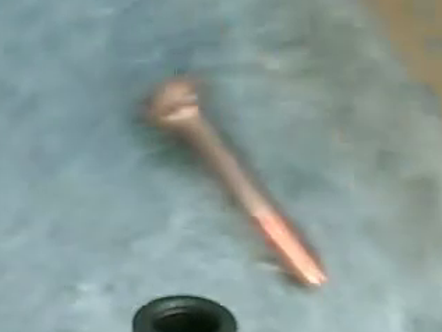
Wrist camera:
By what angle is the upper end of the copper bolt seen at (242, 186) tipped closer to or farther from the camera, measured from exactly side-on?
closer to the camera by 3 deg

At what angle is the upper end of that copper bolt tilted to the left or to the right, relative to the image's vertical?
to the left by 38 deg

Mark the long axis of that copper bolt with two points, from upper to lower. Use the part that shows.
(161, 84) and (320, 284)

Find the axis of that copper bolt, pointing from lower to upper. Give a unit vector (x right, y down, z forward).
[-0.63, -0.78, -0.01]

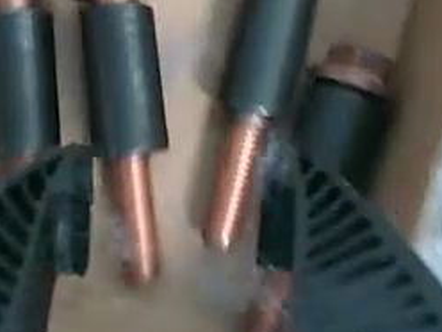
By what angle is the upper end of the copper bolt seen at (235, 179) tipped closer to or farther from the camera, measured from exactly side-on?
closer to the camera by 4 deg

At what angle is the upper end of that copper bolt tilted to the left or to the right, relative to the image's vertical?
to the right by 14 deg

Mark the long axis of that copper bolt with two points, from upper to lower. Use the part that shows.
(252, 112) and (217, 249)

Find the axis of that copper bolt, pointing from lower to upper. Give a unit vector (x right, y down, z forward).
[0.26, -0.96, -0.05]

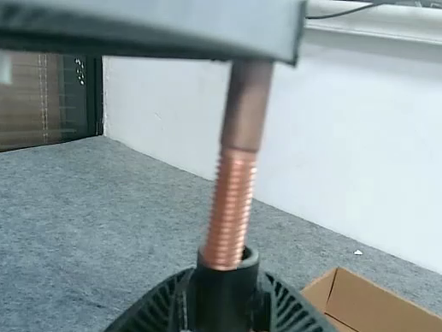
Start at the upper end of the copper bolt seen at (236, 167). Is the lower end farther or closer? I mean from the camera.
farther

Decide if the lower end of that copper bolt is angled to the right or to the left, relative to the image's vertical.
to the left

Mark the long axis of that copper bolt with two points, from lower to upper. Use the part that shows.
(221, 270) and (253, 59)

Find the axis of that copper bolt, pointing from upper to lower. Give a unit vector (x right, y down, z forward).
[-0.13, 0.93, 0.35]

